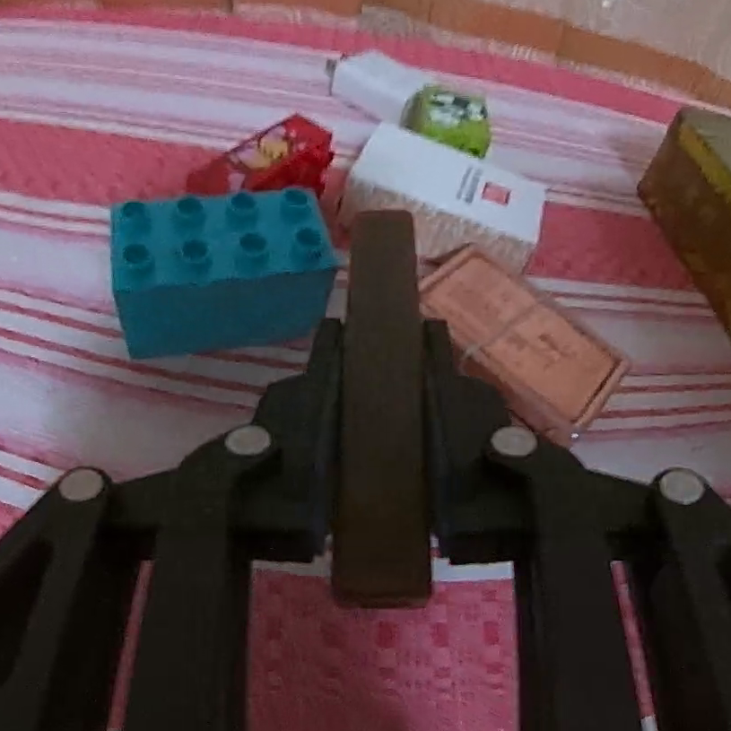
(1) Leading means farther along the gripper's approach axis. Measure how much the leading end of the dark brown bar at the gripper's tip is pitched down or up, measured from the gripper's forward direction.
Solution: Up by 25 degrees
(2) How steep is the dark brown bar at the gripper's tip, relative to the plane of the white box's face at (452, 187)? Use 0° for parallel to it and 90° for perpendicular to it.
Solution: 1 degree
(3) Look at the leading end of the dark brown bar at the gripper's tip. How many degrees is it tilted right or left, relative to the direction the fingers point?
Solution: Right by 1 degree
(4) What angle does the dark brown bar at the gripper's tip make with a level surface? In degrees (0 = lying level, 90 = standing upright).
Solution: 1 degree
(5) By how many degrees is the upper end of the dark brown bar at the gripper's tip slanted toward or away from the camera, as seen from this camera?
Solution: Away by 32 degrees
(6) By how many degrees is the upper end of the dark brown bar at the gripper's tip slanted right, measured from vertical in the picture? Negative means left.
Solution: 0
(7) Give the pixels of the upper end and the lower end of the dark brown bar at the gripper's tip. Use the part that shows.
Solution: (383, 211) and (380, 606)
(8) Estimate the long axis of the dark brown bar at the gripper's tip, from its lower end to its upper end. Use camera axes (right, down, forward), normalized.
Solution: [0.03, -0.84, 0.53]
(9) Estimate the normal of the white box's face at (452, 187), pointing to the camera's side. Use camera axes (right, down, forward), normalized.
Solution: [0.17, -0.51, -0.84]
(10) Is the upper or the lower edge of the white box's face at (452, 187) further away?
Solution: Upper
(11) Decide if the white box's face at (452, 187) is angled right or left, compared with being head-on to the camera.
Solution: Right
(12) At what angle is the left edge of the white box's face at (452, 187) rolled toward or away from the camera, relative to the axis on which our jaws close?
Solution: Toward by 10 degrees
